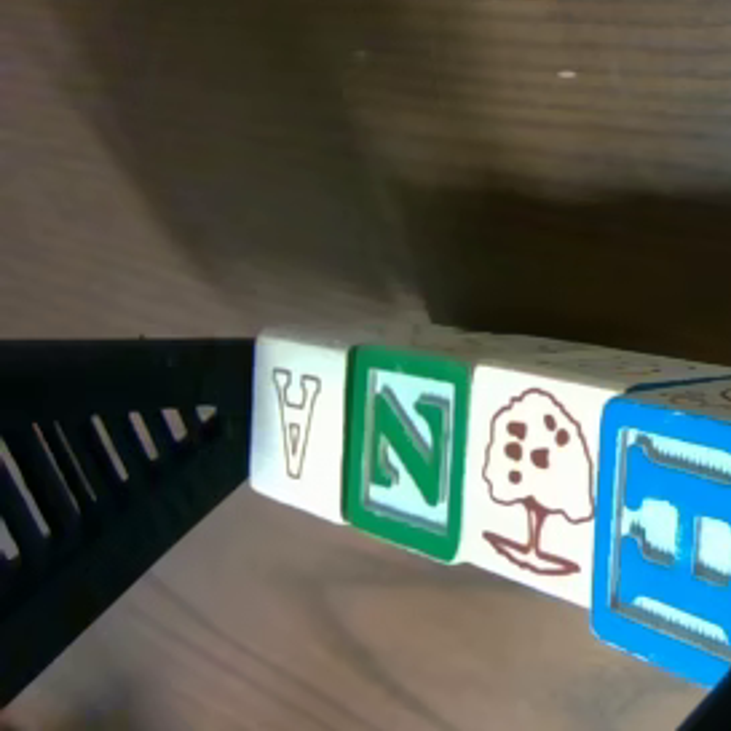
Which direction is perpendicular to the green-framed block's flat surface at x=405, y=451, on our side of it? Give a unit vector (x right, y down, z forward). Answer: x=-0.87, y=0.07, z=-0.49
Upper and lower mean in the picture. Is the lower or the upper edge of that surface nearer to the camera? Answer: Upper.
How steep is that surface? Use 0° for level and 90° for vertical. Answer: 20°.
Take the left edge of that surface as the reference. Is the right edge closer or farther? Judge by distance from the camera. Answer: Closer.
